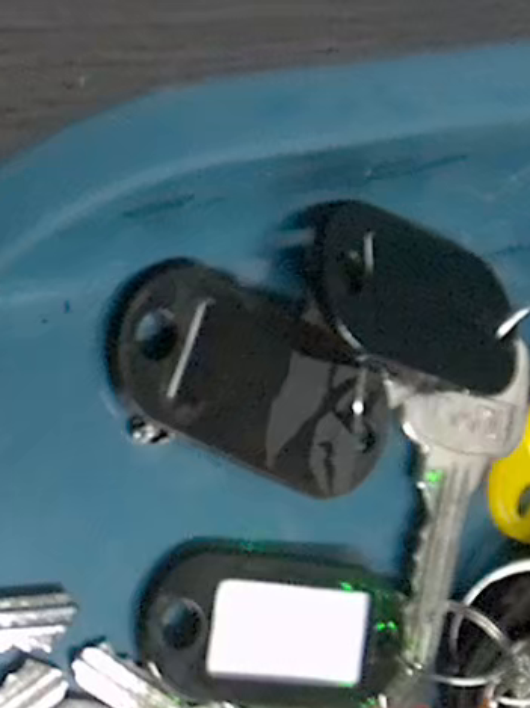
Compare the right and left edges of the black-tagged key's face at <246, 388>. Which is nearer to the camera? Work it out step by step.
Normal (right, down, forward): (0.63, 0.10, -0.77)
Result: the left edge
